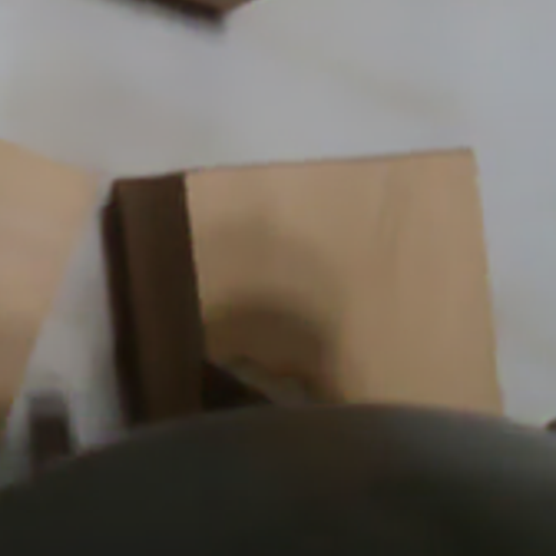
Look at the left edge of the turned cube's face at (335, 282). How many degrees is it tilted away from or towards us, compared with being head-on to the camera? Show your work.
Normal (right, down, forward): x=0.33, y=0.02, z=-0.95
Result: 21° towards us
